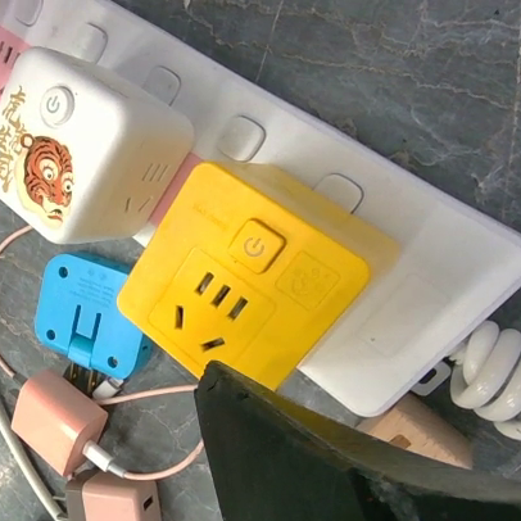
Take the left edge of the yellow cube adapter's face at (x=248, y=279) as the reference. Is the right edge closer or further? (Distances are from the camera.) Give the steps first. Normal (right, down, forward): x=-0.29, y=0.11, z=-0.95
Result: Closer
